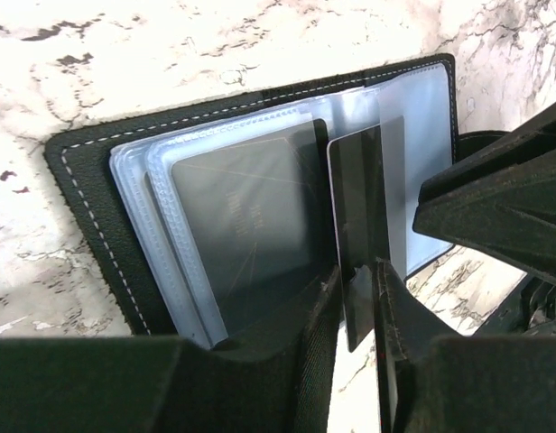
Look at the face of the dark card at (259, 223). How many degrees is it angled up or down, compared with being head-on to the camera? 16 degrees down
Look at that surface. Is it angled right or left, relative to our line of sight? right
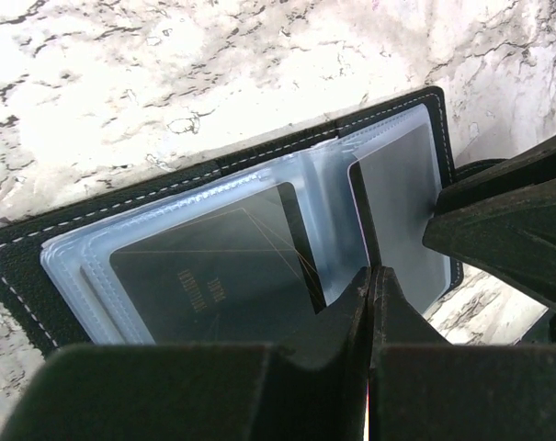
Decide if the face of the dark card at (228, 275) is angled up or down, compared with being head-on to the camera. down
